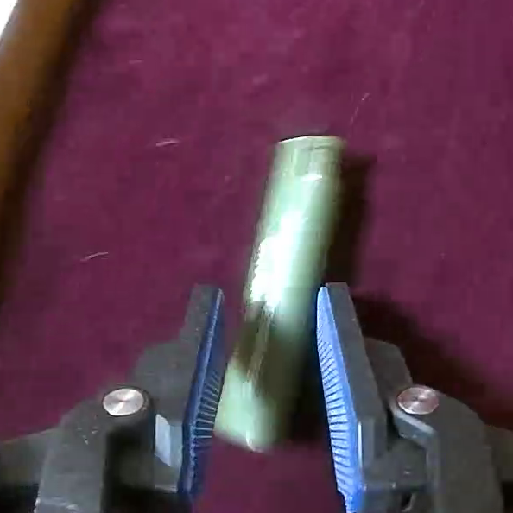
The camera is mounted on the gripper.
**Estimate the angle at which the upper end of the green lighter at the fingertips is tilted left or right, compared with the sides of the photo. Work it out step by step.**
Ends: upper x=315, y=133; lower x=249, y=451
Result: 12° right

